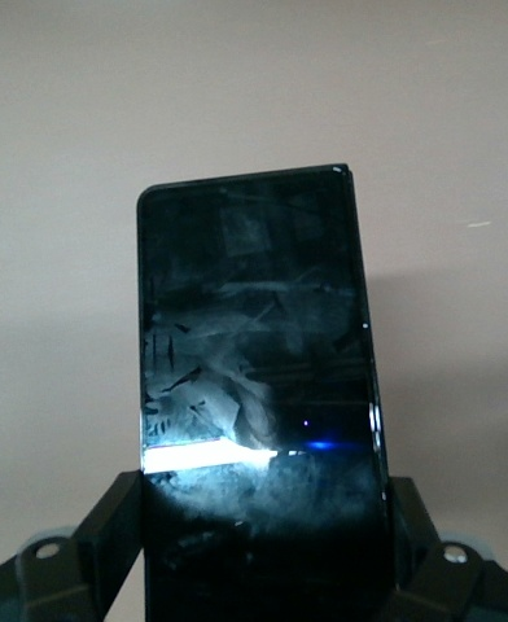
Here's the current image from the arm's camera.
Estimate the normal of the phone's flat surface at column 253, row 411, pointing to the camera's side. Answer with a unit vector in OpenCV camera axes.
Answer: x=-0.16, y=-0.19, z=-0.97
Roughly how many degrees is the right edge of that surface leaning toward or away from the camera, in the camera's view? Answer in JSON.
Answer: {"direction": "toward", "degrees": 9}
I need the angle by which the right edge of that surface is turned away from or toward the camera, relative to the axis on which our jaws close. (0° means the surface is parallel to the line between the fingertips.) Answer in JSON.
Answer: {"direction": "toward", "degrees": 4}
